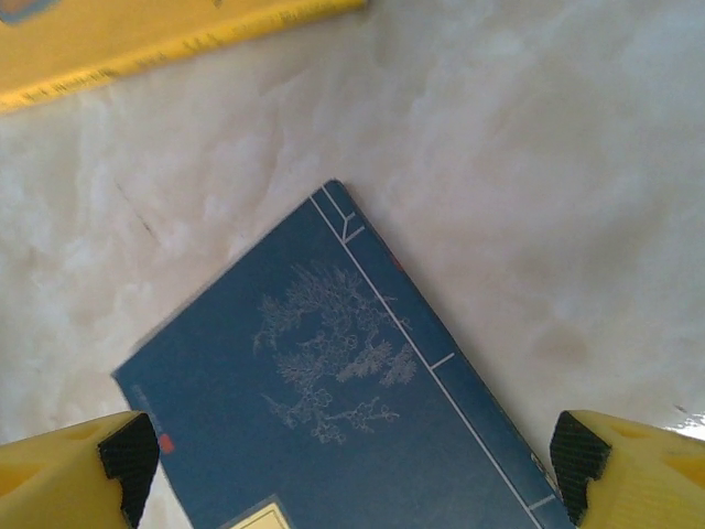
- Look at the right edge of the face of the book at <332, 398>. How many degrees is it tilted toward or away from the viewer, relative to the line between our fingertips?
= 20 deg toward
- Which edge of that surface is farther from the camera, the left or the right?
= left
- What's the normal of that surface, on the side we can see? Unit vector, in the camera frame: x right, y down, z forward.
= (-0.34, 0.02, -0.94)
